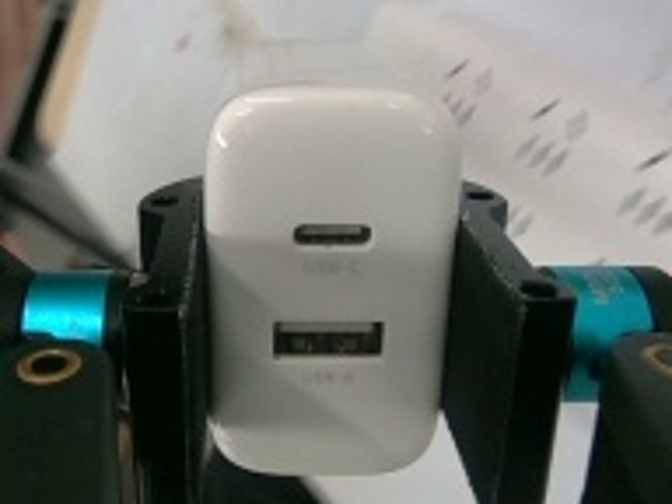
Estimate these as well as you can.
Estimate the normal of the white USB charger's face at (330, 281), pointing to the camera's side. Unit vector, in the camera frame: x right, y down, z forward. [0.08, 0.33, -0.94]
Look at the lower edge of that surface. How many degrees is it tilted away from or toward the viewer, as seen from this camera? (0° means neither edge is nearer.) 22° away
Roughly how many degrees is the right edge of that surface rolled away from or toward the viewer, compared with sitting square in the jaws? 3° toward
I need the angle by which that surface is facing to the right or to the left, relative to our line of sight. 5° right
